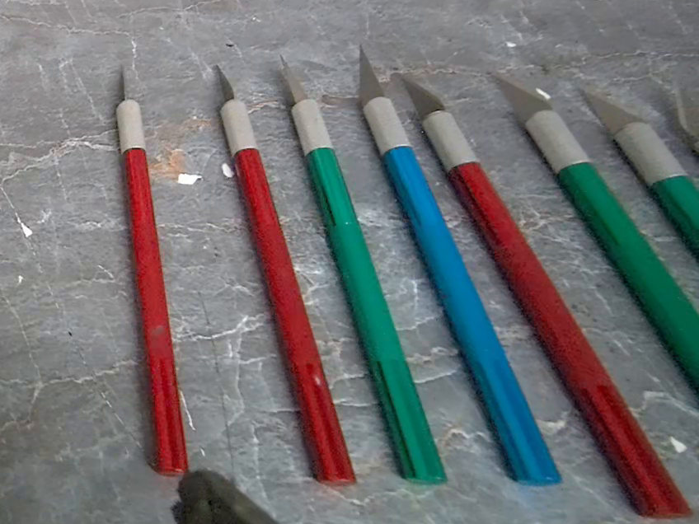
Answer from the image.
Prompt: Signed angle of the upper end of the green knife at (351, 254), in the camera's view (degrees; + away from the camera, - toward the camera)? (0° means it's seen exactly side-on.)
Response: 28

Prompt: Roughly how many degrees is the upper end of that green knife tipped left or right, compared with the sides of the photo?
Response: 18° left

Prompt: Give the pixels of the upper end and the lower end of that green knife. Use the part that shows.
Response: (287, 59) and (427, 482)

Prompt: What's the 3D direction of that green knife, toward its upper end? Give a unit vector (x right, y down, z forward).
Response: [-0.22, -0.87, 0.43]

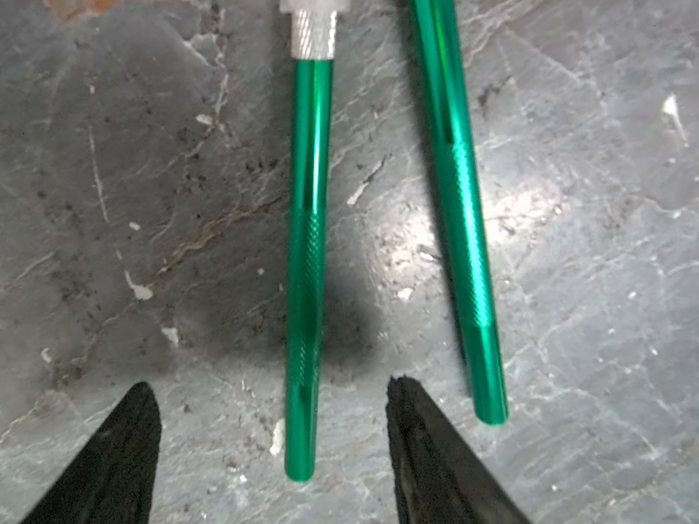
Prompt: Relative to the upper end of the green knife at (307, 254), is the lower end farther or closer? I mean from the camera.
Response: farther

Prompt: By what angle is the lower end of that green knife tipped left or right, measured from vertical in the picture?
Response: 2° left

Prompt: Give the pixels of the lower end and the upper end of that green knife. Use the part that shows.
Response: (299, 481) and (314, 60)

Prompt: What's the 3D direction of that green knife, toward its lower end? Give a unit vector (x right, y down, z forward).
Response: [-0.08, 0.87, 0.49]

